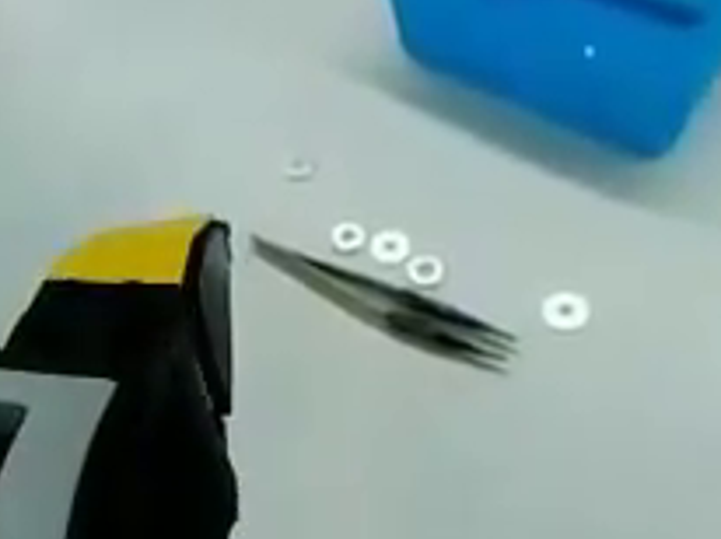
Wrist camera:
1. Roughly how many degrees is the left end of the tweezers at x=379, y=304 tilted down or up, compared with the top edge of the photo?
up by 23 degrees
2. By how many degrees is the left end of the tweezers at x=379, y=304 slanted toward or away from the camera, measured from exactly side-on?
away from the camera by 27 degrees
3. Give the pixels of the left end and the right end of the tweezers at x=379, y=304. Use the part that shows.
x=251, y=242 and x=513, y=355
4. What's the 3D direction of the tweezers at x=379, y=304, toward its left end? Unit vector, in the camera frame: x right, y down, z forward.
[-0.81, -0.33, 0.48]
